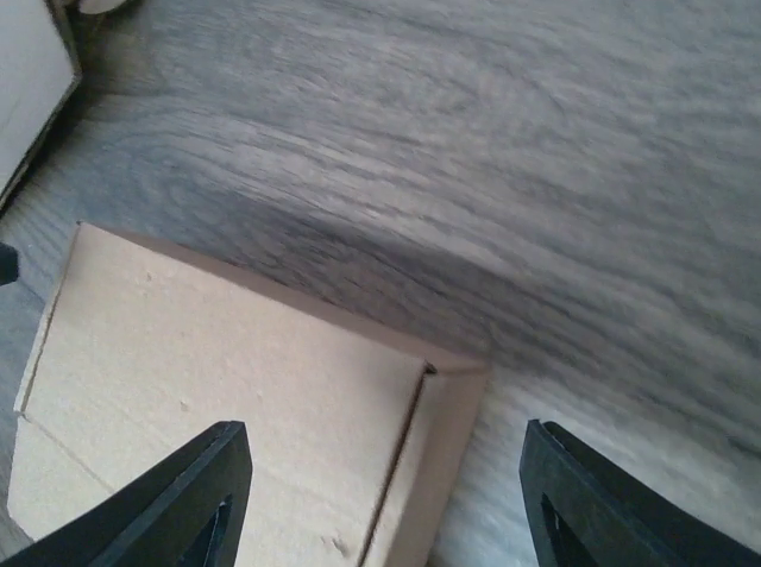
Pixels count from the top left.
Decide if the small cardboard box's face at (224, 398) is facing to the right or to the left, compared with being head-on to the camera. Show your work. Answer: Normal (right, down, forward): (-0.46, -0.12, -0.88)
Result: To the left
